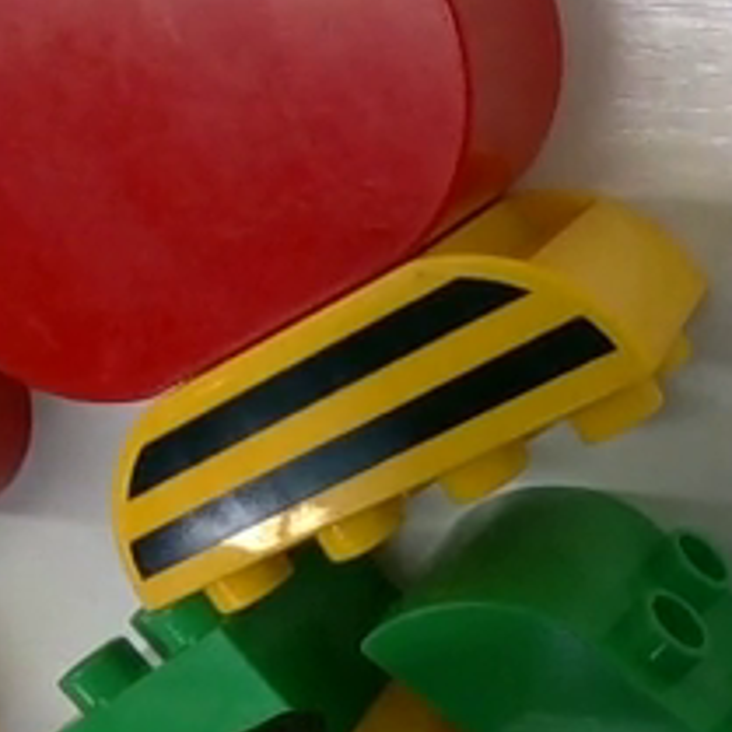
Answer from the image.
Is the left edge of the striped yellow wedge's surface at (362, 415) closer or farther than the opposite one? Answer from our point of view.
Farther

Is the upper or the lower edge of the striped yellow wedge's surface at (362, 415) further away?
The lower edge

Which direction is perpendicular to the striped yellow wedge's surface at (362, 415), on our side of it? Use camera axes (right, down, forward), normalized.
(-0.38, 0.32, -0.87)

